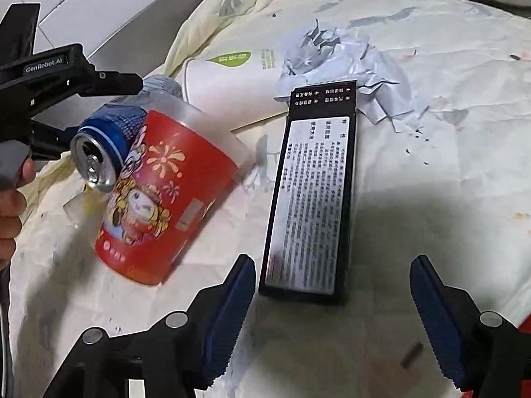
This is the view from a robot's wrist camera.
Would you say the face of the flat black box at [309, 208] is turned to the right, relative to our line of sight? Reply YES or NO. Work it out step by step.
Normal (right, down, forward): x=-0.45, y=-0.28, z=-0.85
Result: NO
